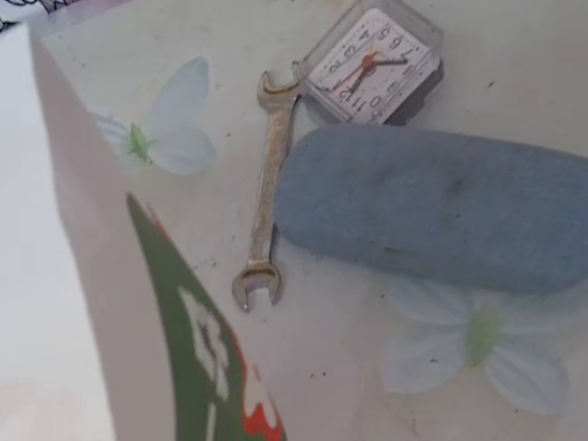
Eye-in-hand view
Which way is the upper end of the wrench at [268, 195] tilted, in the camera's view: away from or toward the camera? away from the camera
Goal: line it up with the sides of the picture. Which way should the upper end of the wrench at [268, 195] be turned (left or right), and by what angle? turn it left by 7°
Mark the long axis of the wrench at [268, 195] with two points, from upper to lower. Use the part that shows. [285, 61] and [254, 313]
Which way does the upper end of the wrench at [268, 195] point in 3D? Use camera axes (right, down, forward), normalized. (0.07, -0.78, 0.62)
